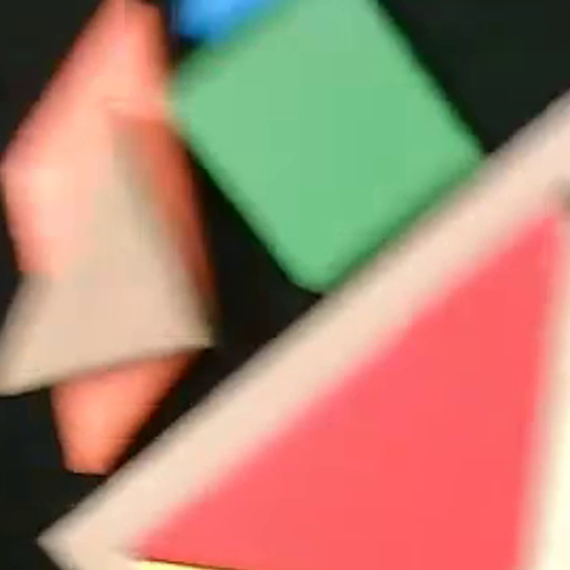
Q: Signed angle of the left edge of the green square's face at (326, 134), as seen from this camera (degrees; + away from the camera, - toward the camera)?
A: 7
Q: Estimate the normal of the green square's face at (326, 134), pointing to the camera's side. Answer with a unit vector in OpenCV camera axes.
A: [-0.17, 0.14, -0.98]
